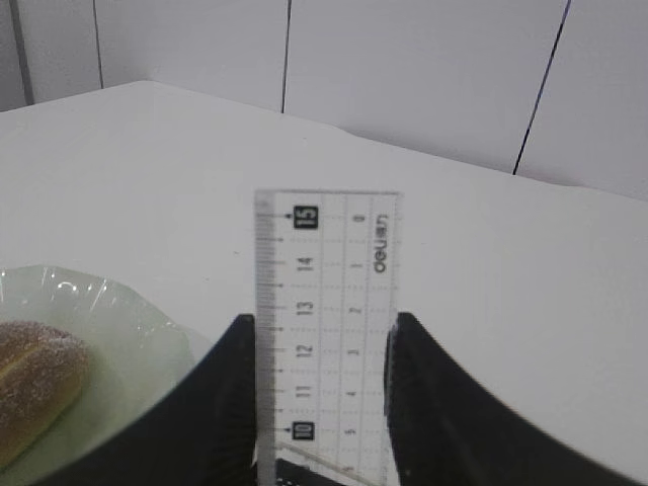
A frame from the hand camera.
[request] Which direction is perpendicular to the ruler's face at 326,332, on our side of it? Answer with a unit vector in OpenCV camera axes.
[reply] (0.01, 0.22, -0.98)
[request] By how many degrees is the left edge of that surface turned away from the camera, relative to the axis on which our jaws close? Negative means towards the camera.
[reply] 1
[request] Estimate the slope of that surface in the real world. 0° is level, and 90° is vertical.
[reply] 72 degrees
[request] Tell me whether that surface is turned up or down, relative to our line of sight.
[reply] down
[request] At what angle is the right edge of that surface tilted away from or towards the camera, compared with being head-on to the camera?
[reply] away from the camera by 1 degree
